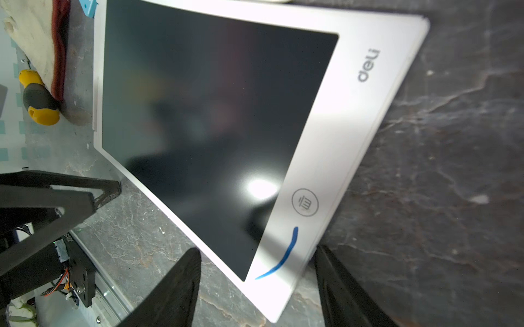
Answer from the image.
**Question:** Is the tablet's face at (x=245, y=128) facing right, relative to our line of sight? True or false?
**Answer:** false

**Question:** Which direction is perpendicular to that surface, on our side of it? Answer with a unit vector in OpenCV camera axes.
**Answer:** x=-0.48, y=0.14, z=-0.86

